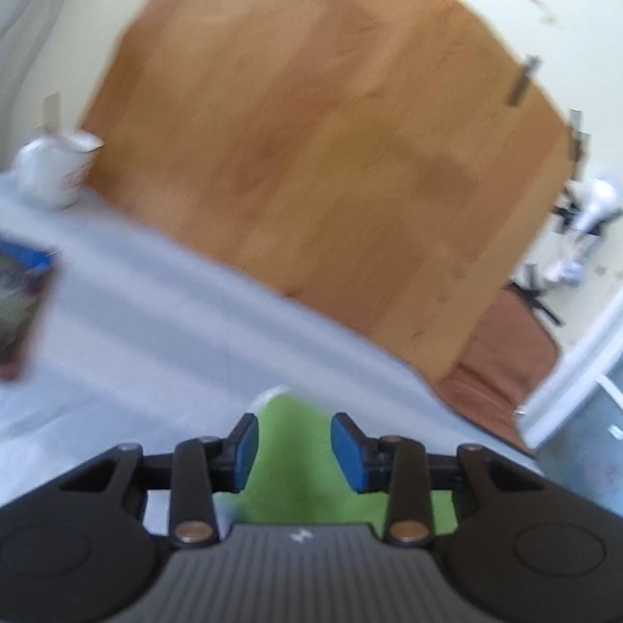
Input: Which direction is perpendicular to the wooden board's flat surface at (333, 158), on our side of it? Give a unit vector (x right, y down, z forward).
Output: [0.12, 0.50, -0.86]
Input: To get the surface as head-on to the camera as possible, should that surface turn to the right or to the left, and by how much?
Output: Turn it 11° left
